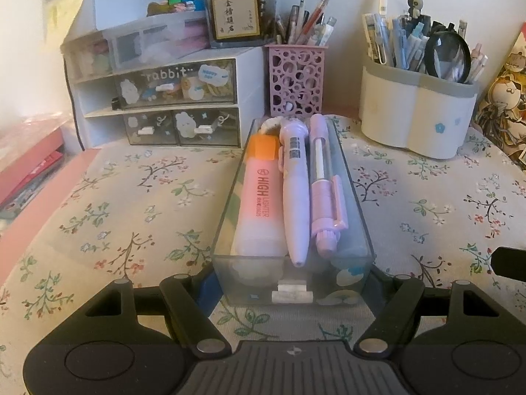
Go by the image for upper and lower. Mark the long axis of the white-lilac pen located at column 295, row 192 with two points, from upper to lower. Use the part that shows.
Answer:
column 291, row 118 and column 299, row 266
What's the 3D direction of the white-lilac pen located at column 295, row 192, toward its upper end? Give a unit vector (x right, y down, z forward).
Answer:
x=0.05, y=-0.65, z=0.76
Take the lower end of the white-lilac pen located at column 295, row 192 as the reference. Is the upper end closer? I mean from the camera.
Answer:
no
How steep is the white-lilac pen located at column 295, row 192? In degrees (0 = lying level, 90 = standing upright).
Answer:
2°
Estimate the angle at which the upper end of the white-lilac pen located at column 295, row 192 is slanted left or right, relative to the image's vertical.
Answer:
3° left
